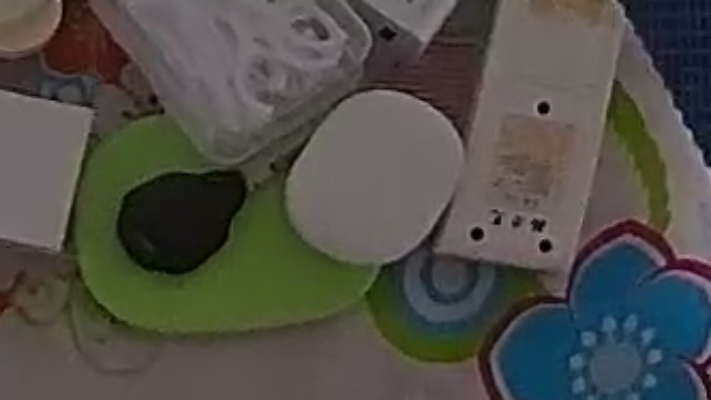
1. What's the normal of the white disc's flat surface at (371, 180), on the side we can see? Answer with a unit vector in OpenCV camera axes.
[0.25, -0.11, -0.96]
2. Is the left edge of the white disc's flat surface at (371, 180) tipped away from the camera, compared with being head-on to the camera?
No.
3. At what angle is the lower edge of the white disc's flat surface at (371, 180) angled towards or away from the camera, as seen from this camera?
Towards the camera by 7 degrees.
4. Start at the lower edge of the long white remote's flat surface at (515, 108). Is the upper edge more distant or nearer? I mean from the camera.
More distant.
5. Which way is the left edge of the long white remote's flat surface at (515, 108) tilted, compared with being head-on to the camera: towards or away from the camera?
Towards the camera.
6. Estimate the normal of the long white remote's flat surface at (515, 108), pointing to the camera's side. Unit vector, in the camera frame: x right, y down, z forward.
[0.25, -0.10, -0.96]
